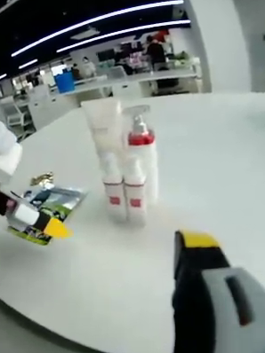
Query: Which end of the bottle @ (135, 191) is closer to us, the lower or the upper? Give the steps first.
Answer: Ends: upper (131, 156); lower (137, 226)
Axis, lower to upper (right, down, forward): [-0.11, -0.88, -0.47]
Result: upper
